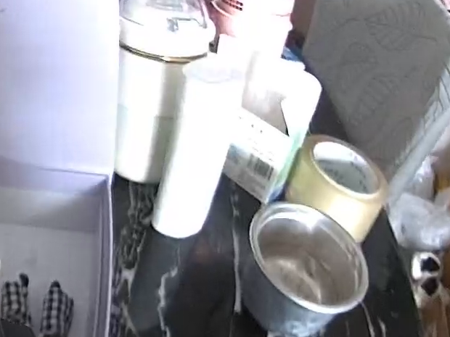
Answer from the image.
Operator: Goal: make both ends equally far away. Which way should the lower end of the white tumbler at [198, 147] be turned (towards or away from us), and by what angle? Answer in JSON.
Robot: {"turn": "towards", "degrees": 31}
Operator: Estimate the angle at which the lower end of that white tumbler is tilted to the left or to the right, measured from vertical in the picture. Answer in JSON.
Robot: {"direction": "left", "degrees": 15}
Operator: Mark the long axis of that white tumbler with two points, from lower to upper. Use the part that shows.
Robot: [171, 237] and [219, 55]
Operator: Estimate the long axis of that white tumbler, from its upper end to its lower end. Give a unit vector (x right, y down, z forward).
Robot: (-0.28, 0.80, 0.52)
